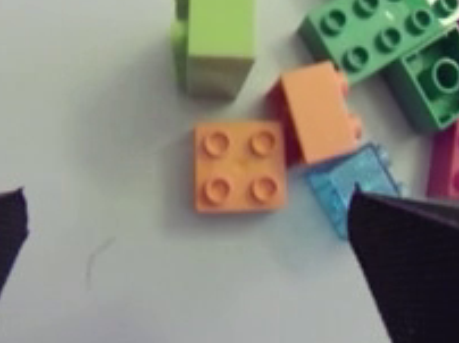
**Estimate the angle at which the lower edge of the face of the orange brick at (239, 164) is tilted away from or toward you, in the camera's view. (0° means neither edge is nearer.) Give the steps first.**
Normal (right, down, forward): [0.05, -0.04, -1.00]
Result: toward by 3°

